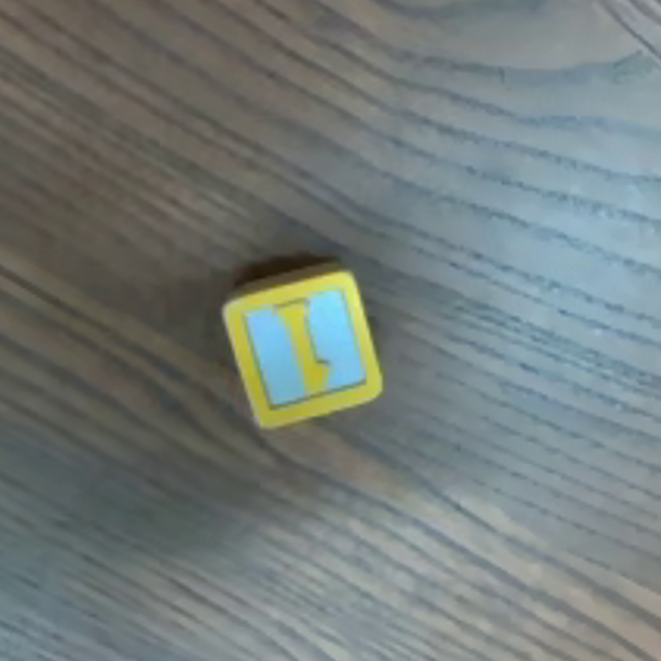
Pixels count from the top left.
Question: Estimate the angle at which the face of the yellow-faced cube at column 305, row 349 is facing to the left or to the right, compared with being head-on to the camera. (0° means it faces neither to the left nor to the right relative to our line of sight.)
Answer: 0°.

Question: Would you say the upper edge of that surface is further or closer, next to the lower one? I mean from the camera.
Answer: Closer.

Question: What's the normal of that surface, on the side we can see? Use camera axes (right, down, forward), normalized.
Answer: (0.03, 0.14, -0.99)

